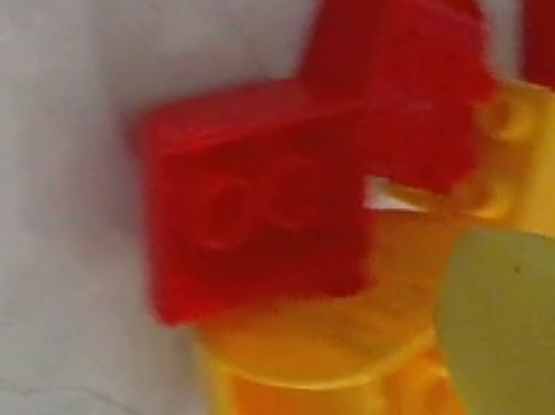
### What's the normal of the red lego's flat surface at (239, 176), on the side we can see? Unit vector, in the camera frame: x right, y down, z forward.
(0.68, 0.26, -0.69)

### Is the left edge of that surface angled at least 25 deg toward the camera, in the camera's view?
Yes

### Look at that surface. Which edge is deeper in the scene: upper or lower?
Lower

